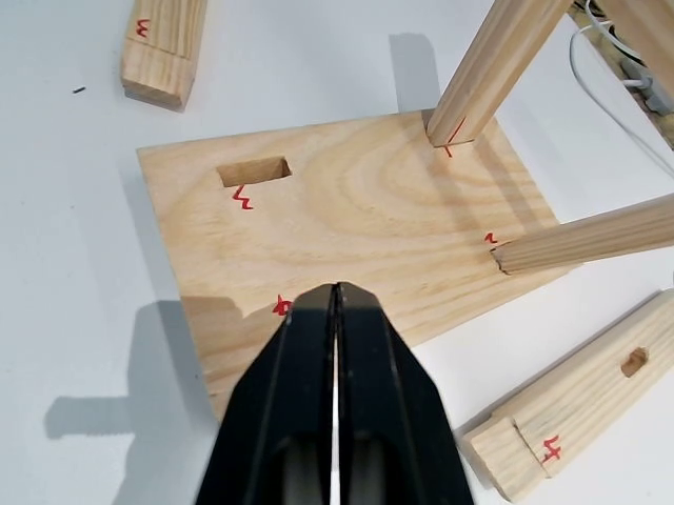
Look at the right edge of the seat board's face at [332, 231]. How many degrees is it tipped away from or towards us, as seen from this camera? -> away from us by 17°
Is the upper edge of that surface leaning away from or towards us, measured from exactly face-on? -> away from us
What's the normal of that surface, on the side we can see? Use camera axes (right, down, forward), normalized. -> (0.27, -0.37, -0.89)
